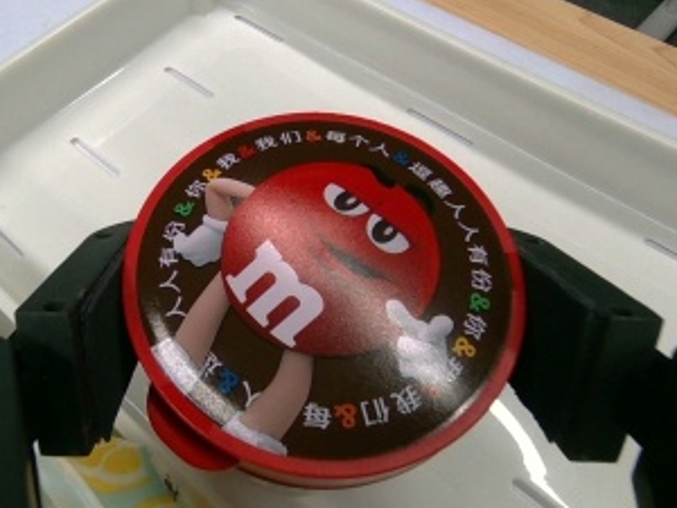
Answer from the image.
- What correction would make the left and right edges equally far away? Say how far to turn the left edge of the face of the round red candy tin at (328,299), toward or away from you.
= Turn it 7° away from me
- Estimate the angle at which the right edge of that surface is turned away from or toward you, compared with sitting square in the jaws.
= 0°
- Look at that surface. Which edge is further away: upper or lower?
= Upper
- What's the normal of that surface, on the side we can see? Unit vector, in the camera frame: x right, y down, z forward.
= x=0.13, y=-0.45, z=-0.88
